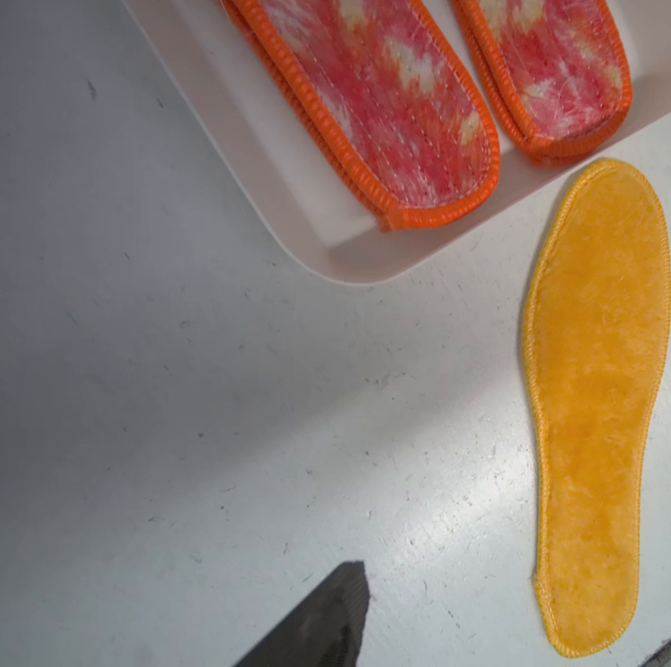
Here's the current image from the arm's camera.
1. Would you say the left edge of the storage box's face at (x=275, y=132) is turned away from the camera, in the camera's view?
Yes.
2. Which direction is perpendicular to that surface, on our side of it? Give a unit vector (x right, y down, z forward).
(-0.22, 0.09, -0.97)
